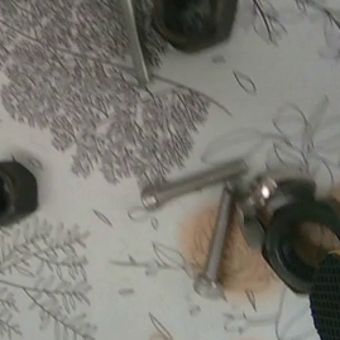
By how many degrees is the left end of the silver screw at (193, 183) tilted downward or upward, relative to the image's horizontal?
19° downward

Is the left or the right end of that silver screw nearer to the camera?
the right end

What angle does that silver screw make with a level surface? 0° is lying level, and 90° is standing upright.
3°

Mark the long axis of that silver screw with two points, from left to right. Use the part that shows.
(141, 201) and (246, 164)

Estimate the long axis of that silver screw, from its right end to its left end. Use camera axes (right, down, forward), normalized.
(-0.87, 0.34, 0.36)

